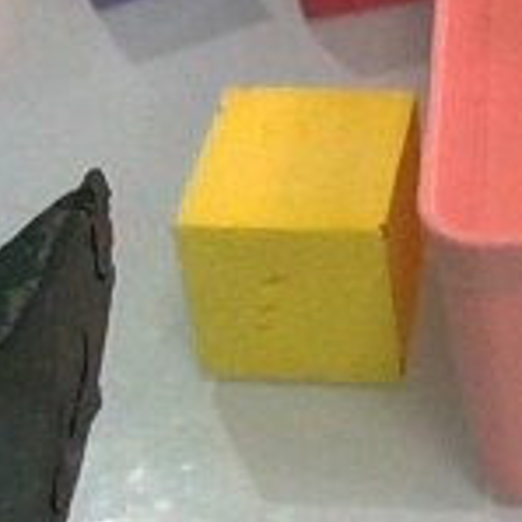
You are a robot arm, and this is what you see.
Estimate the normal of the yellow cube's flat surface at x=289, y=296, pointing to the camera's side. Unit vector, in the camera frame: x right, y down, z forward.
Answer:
(-0.22, 0.71, -0.67)
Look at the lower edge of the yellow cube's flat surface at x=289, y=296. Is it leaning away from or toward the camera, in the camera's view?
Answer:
Away.
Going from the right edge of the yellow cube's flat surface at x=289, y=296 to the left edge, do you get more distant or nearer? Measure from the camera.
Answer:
More distant.
